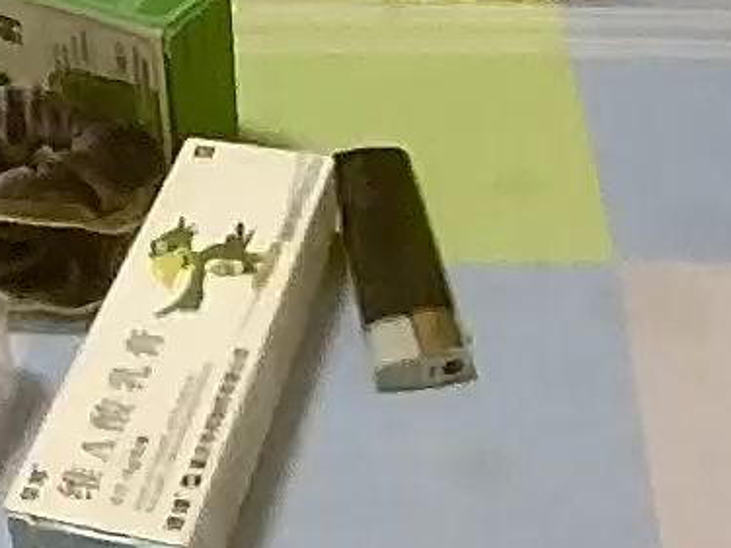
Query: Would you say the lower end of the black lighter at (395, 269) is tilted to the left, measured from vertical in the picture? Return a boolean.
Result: false
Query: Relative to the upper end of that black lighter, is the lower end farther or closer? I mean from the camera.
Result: closer
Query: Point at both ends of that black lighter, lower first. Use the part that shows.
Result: (424, 393) and (365, 145)
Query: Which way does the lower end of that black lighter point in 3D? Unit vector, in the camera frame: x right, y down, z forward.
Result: (0.15, 0.67, -0.72)
